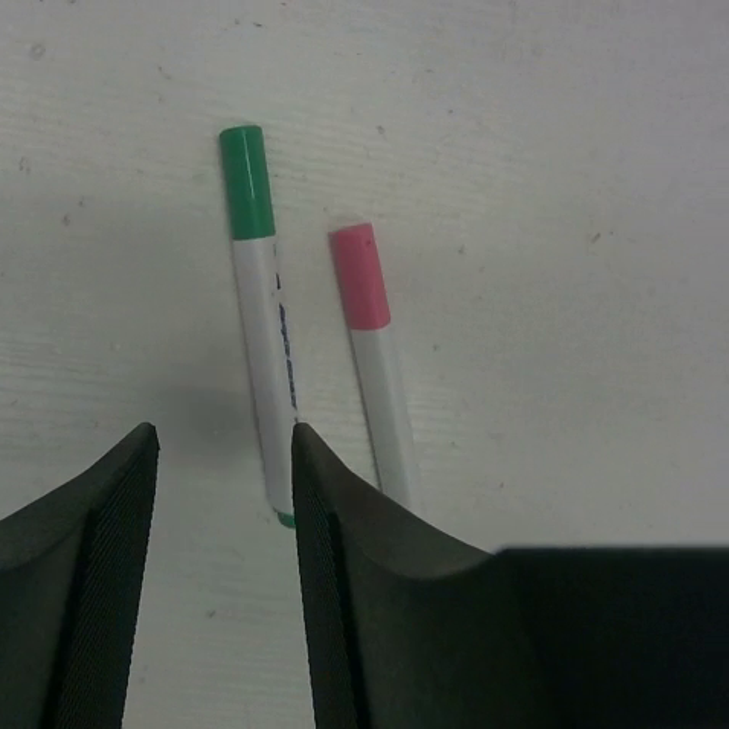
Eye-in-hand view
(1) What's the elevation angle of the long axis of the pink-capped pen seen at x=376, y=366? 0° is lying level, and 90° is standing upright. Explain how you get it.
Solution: Ends: upper x=351, y=225; lower x=402, y=510
Axis, lower to upper (right, down, forward): [-0.17, -0.94, -0.30]
Up: [0.27, 0.22, -0.94]
Result: 1°
